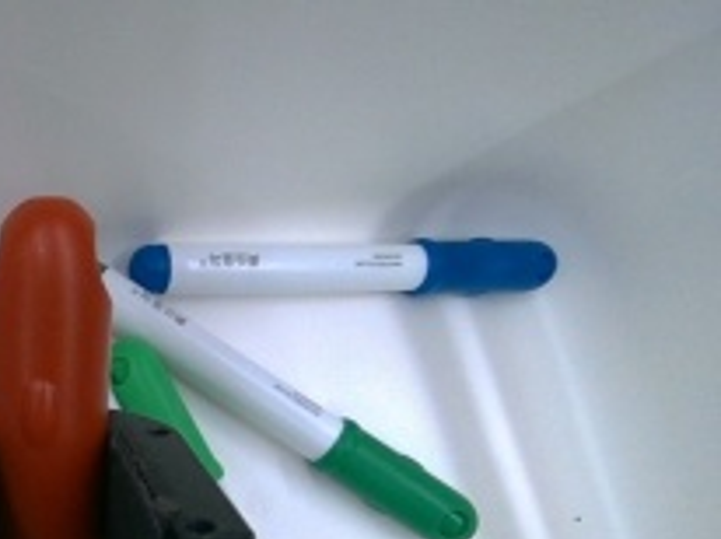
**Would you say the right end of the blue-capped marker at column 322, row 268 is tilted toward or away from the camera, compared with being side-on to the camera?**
away from the camera

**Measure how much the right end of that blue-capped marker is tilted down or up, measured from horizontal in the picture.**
up by 1°

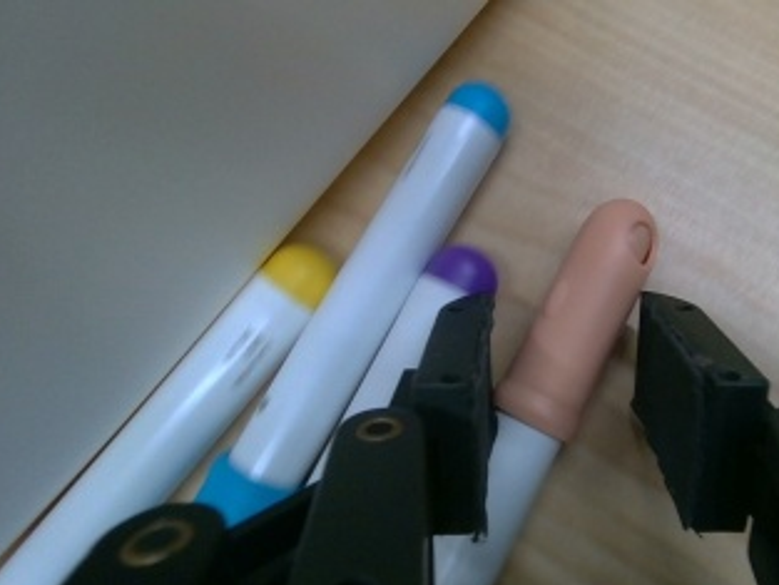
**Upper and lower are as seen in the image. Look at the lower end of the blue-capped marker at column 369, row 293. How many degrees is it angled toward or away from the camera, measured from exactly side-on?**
toward the camera by 2°

